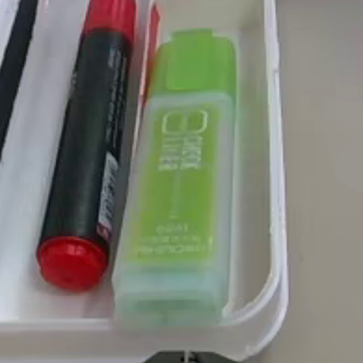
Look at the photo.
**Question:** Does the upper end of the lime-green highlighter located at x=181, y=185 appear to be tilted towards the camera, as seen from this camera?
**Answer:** No.

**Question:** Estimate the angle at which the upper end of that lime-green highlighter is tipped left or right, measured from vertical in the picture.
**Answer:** 6 deg right.

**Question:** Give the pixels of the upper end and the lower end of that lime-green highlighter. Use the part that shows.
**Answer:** x=198, y=29 and x=165, y=330

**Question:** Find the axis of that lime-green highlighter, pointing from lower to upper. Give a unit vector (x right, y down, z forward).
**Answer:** x=0.07, y=-0.65, z=0.76

